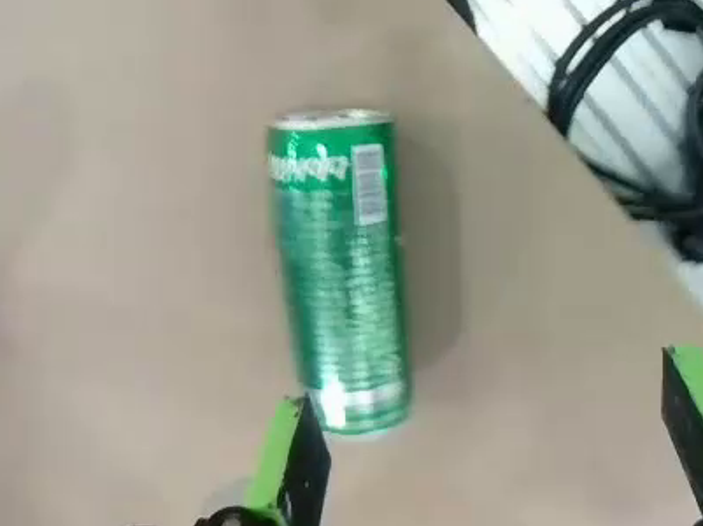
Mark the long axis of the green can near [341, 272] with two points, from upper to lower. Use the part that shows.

[326, 111] and [362, 433]

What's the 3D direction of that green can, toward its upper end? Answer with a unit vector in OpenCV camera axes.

(-0.10, -0.96, -0.27)

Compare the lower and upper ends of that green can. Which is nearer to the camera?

Upper.

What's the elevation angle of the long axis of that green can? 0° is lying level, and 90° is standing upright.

2°.

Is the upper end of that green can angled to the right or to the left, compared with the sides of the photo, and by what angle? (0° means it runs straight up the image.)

6° left.

